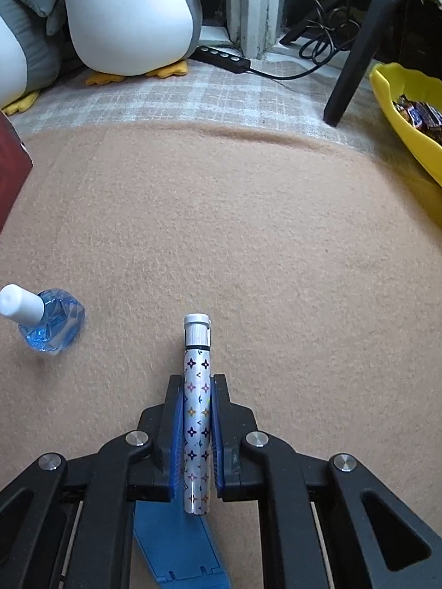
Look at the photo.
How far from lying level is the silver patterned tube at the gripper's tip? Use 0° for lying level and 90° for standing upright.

4 deg.

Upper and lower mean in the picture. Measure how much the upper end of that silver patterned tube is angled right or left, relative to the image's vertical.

0 deg.

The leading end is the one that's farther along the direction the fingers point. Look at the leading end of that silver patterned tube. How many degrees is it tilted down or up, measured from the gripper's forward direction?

55 deg up.

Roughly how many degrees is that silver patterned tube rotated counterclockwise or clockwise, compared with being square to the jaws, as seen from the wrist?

1 deg counterclockwise.

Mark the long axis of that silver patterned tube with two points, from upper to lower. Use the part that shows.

196,313 and 197,515

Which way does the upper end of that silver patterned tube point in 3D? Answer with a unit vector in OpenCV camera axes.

(-0.04, -0.92, 0.39)

